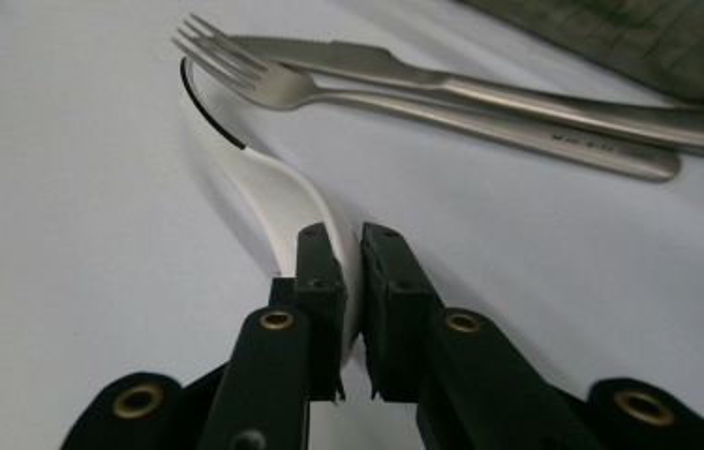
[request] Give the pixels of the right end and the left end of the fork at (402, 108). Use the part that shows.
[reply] (680, 167) and (171, 59)
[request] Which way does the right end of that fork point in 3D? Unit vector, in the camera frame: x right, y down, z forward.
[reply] (0.92, 0.31, -0.26)
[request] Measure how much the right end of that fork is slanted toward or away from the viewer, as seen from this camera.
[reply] 17 deg toward the viewer
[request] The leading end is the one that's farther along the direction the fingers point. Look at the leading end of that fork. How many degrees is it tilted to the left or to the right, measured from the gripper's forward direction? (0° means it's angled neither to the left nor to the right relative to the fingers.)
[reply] 63 deg to the left
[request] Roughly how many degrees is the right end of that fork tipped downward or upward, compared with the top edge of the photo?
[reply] 12 deg downward
